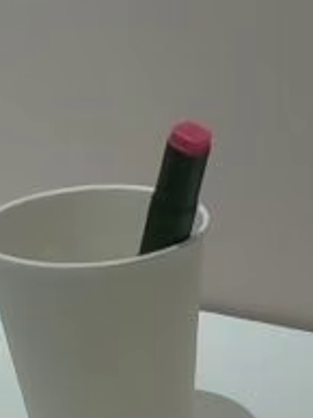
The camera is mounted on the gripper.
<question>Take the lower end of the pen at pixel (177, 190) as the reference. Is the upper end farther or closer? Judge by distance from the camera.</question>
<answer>Closer</answer>
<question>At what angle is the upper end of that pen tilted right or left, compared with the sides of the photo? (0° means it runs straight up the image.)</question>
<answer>Right by 16°</answer>
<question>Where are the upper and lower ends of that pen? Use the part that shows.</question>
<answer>(197, 123) and (157, 257)</answer>
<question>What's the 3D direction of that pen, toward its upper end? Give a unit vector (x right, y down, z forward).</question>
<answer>(0.23, -0.80, -0.55)</answer>
